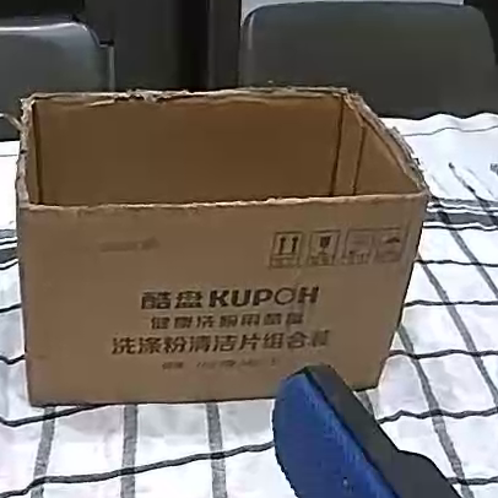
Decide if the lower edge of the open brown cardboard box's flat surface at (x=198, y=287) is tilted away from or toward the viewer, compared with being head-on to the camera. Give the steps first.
Normal (right, down, forward): (0.19, 0.58, -0.79)
Result: Away from the viewer
